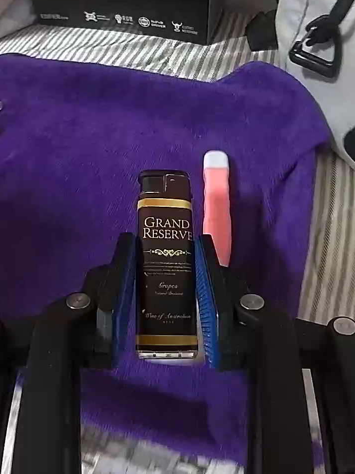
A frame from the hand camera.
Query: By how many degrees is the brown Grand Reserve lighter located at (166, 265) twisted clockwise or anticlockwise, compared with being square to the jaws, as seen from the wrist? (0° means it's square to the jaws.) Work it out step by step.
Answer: Ends: upper (162, 170); lower (169, 359)
Axis, lower to upper (right, down, forward): [-0.05, -0.96, 0.28]
Fingers: [-0.04, -0.47, 0.88]
Result: 3° anticlockwise
